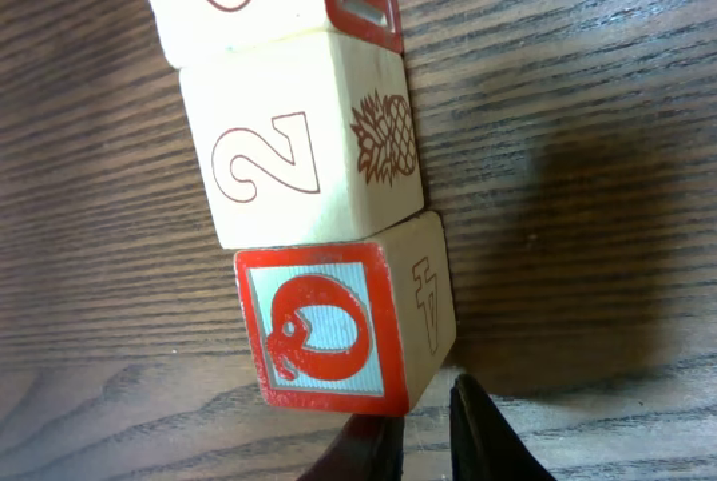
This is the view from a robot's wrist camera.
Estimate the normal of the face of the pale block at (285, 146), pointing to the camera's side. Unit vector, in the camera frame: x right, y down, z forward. (-0.42, 0.25, -0.87)
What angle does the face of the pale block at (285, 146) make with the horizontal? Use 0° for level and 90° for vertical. 1°.
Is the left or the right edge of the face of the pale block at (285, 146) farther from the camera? Left.
